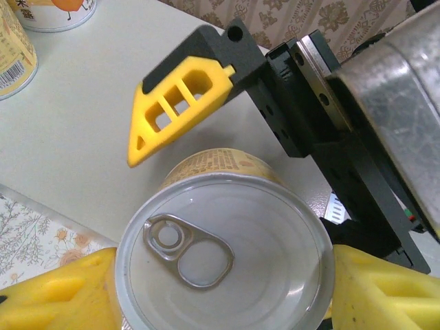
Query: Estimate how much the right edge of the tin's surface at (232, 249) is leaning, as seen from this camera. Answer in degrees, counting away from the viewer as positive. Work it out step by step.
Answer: Normal (right, down, forward): (0.00, 0.05, -1.00)
Result: 3
